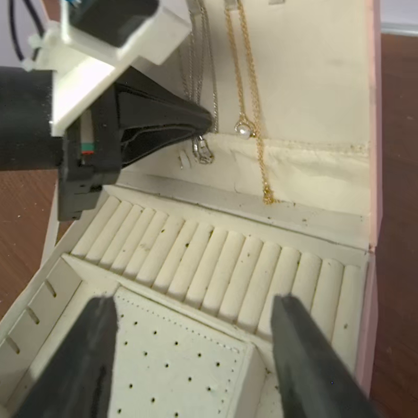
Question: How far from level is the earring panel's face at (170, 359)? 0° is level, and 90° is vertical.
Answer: 1°

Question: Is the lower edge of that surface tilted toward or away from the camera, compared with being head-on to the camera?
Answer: toward the camera

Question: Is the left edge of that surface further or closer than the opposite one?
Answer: further

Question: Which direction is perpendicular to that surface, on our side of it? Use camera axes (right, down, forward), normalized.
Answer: x=-0.26, y=-0.57, z=-0.78

